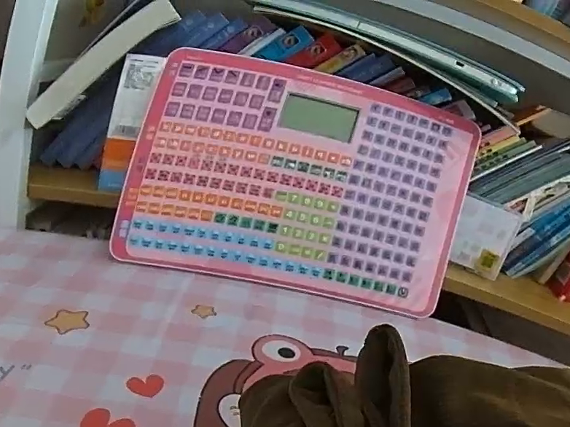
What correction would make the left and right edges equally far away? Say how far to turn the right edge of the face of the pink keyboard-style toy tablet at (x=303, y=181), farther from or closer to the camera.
Turn it closer to the camera by 7 degrees
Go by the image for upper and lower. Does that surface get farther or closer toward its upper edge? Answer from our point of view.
Farther
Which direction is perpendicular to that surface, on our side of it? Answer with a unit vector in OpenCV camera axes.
x=0.09, y=-0.14, z=-0.99
